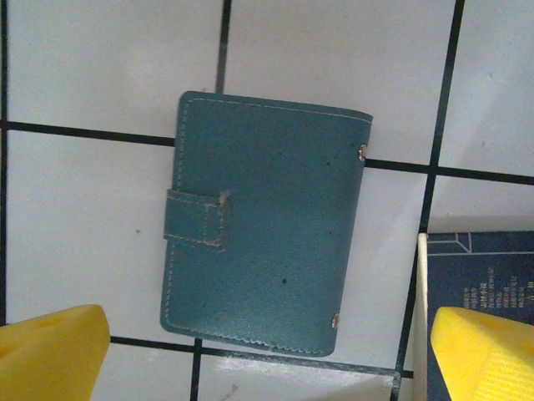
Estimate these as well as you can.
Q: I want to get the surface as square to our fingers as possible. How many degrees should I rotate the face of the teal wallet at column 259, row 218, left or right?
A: turn it right by 2 degrees
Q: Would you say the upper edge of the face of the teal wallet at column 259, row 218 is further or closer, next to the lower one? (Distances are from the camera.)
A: closer
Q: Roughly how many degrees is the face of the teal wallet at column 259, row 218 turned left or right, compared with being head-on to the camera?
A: left by 4 degrees
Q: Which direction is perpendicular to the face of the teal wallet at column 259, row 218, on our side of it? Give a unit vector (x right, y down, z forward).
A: [-0.04, 0.11, -0.99]
